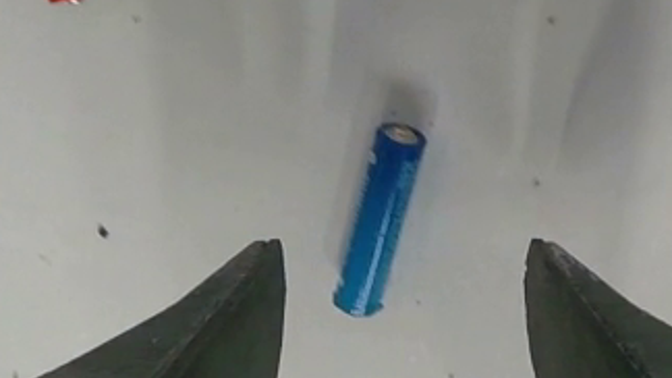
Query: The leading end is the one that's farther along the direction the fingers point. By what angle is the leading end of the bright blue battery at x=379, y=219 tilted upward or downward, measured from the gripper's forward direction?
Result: 63° up
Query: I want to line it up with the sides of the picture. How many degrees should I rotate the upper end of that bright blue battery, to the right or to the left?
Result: Turn it 14° left
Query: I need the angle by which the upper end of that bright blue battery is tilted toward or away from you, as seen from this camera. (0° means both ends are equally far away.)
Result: 28° toward
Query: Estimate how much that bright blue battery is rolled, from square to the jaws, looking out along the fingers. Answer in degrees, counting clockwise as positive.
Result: 15
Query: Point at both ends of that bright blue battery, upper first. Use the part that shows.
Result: x=403, y=124 and x=355, y=316
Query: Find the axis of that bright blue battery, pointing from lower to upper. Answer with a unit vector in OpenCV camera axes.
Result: (0.19, -0.88, -0.44)
